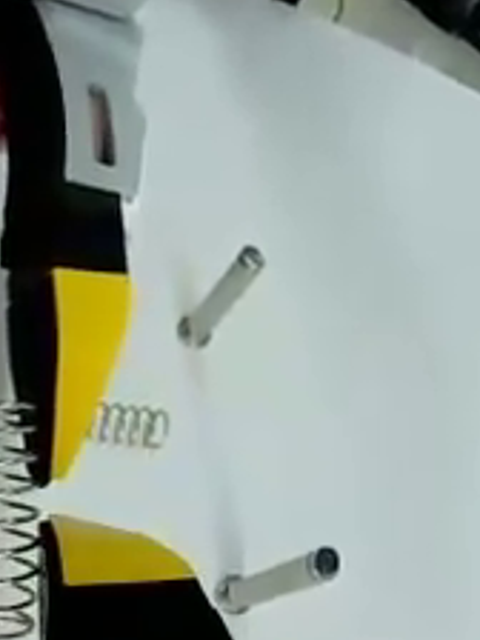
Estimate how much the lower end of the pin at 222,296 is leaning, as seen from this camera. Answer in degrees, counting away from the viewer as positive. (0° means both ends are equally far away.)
45

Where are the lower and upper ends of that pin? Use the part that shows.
184,341 and 260,251

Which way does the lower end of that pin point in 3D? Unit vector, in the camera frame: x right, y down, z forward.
x=-0.49, y=0.51, z=0.70

